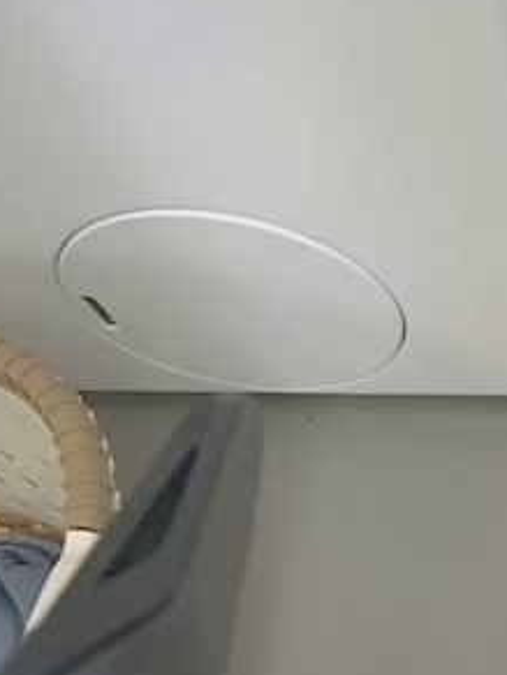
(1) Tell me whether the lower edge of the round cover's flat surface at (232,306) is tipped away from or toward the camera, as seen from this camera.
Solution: Away
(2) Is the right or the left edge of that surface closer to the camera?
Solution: Right
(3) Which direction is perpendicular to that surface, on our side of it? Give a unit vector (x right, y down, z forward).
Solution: (-0.20, 0.86, -0.48)
